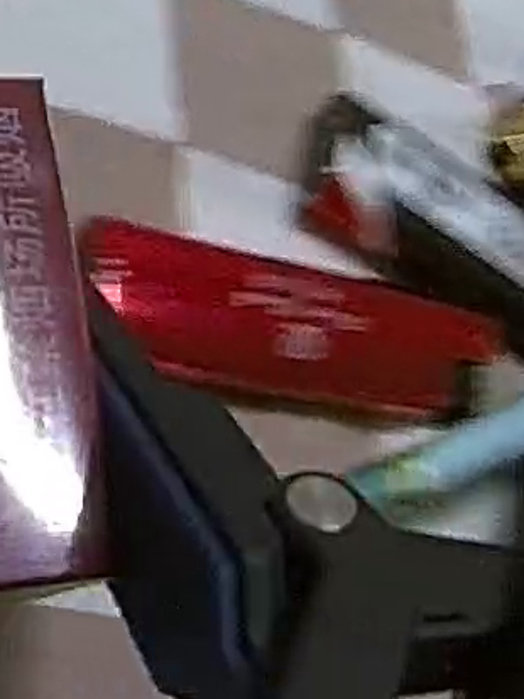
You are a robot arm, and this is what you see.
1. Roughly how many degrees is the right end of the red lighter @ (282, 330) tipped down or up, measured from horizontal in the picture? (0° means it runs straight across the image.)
Down by 17 degrees
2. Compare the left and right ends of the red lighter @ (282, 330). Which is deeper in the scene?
Right
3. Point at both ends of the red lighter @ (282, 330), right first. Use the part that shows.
(488, 390) and (73, 265)
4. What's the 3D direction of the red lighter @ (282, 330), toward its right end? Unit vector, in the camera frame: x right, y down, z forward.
(0.84, 0.26, 0.48)
